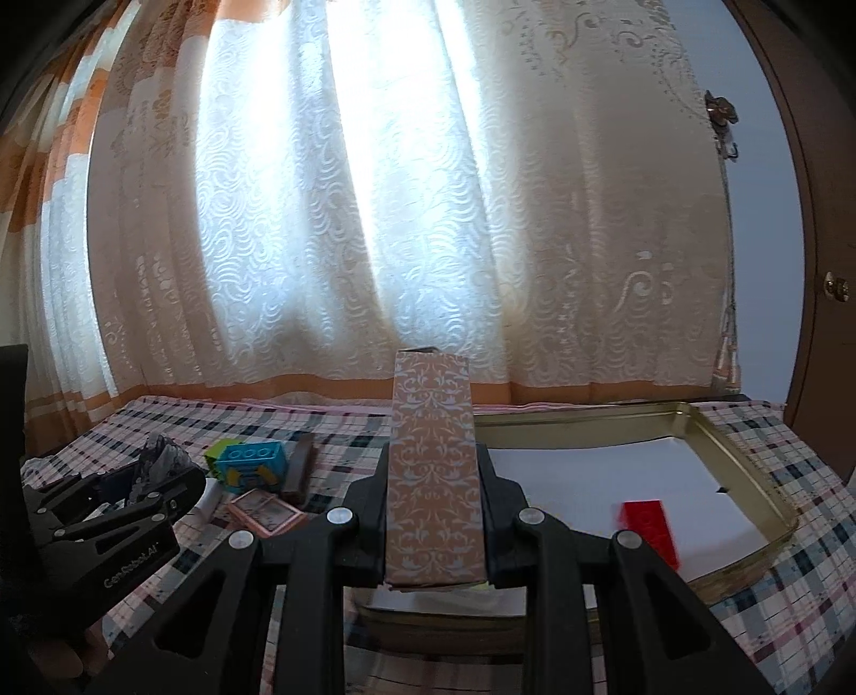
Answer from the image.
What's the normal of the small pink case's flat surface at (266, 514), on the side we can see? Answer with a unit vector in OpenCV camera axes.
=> x=-0.09, y=-0.96, z=-0.27
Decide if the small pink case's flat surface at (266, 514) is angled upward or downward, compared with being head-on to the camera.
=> Upward
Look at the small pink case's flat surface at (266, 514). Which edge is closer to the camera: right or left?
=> The right edge
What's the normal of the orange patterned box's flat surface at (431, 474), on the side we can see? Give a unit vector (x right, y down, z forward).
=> x=0.04, y=-0.68, z=-0.73
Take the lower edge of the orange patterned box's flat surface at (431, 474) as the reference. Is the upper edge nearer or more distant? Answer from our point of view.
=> More distant
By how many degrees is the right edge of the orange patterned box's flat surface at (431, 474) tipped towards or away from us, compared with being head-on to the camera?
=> Away from us by 3 degrees
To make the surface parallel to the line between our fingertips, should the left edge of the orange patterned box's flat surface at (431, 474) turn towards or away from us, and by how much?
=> Turn it away from us by 3 degrees
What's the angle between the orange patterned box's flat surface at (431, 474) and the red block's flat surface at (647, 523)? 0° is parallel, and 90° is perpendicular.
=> 33 degrees
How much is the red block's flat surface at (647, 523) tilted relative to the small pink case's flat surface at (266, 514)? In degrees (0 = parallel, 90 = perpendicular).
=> 3 degrees
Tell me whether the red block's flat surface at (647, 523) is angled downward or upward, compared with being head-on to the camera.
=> Upward
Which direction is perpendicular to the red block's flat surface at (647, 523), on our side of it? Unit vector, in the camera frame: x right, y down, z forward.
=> x=-0.14, y=-0.95, z=-0.27
